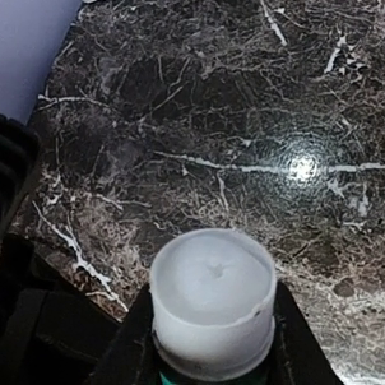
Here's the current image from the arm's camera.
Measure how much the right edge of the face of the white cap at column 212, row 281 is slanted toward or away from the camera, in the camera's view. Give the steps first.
Normal (right, down, forward): [-0.08, -0.54, -0.84]
Result: Toward the camera by 3 deg.
